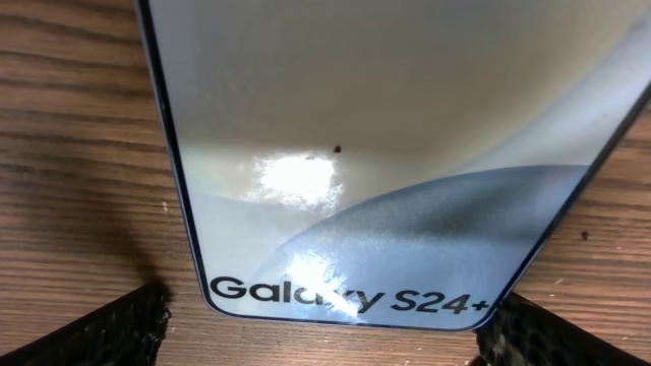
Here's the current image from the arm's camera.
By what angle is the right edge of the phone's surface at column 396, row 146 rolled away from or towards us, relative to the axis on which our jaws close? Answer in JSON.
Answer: {"direction": "towards", "degrees": 1}
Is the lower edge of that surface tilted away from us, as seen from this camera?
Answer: yes
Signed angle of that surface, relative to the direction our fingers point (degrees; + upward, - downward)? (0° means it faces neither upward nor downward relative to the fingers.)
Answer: -9
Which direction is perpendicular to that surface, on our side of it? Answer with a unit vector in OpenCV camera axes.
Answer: [-0.02, 0.57, -0.82]
